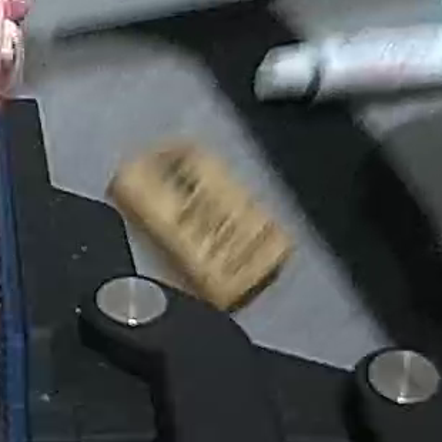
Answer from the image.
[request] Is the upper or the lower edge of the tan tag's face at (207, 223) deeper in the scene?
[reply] The upper edge.
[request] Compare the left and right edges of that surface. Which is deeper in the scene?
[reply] The right edge.
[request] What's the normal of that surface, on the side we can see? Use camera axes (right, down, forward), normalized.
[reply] (0.39, -0.48, -0.78)
